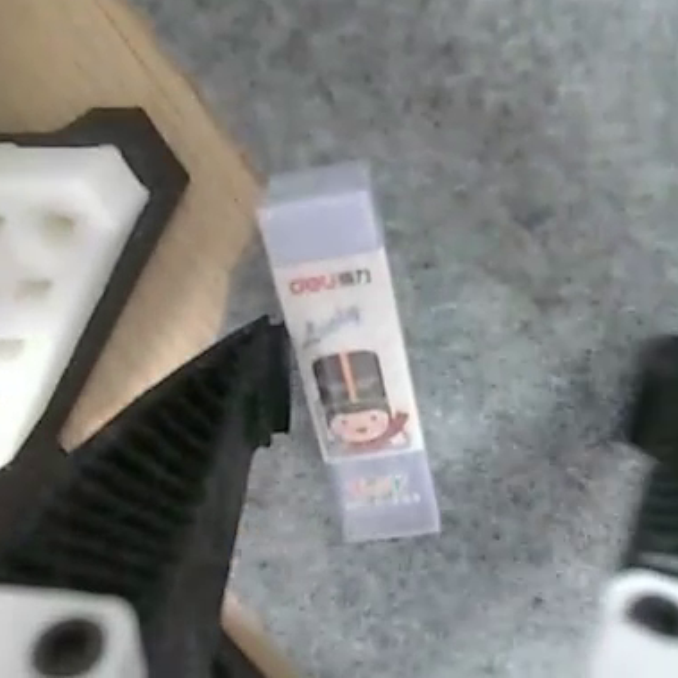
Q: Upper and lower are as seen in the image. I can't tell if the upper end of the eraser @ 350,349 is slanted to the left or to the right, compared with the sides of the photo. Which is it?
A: to the left
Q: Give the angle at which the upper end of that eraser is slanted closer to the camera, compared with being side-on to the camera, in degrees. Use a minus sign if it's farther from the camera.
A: 35
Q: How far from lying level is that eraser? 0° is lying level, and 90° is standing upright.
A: 3°
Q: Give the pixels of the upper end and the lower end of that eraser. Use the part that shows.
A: 303,169 and 400,541
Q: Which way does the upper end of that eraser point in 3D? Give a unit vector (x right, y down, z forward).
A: [-0.22, -0.82, -0.53]
